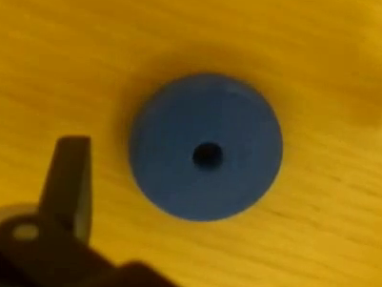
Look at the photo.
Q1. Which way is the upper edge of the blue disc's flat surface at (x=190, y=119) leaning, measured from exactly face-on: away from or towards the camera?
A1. towards the camera

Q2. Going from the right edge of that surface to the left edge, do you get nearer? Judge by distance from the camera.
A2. yes

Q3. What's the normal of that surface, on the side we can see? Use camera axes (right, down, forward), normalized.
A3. [0.16, 0.41, -0.90]

